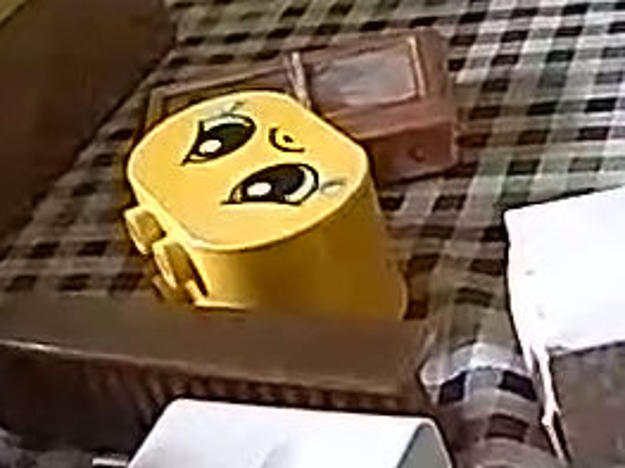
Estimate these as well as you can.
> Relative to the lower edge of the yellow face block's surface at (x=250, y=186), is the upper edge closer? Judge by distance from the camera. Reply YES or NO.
NO
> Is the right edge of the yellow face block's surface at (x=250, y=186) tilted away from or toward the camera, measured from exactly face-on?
toward
